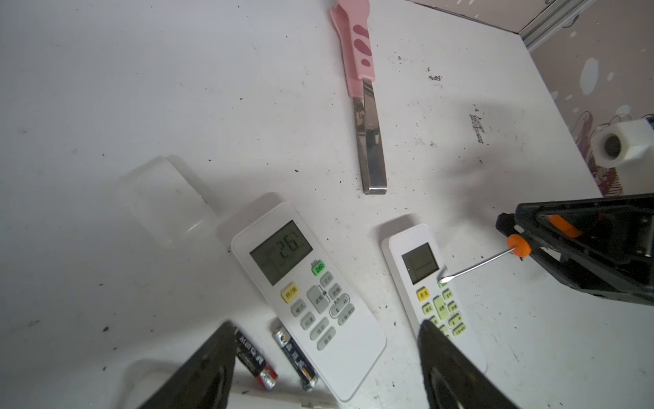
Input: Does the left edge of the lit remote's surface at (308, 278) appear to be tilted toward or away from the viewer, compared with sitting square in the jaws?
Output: toward the viewer
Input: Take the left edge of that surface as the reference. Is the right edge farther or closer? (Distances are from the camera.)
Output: farther
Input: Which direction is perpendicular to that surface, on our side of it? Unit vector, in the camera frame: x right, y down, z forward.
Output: x=0.36, y=-0.29, z=-0.88
